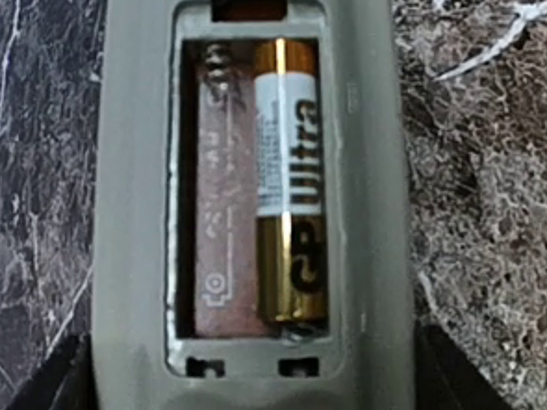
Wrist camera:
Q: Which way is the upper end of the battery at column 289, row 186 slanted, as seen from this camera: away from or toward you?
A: Away from me.
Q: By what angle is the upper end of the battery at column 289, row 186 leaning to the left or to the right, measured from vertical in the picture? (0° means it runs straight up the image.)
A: 1° to the left.
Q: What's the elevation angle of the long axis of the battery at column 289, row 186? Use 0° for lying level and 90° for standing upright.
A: 3°.
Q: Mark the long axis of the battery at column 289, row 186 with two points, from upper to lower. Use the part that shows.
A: column 286, row 39 and column 291, row 333
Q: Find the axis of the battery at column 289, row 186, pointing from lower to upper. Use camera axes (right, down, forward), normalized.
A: x=-0.01, y=-0.99, z=0.12
